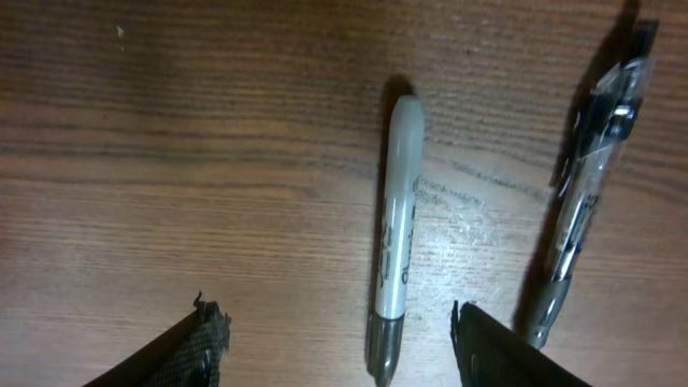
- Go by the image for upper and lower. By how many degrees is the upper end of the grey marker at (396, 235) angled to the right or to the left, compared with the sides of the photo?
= Right by 6 degrees.
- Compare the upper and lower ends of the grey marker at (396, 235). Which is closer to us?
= Upper.
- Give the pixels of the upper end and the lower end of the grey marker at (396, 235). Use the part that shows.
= (411, 96) and (379, 386)
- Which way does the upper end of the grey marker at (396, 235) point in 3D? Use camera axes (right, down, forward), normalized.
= (0.03, -0.91, -0.42)
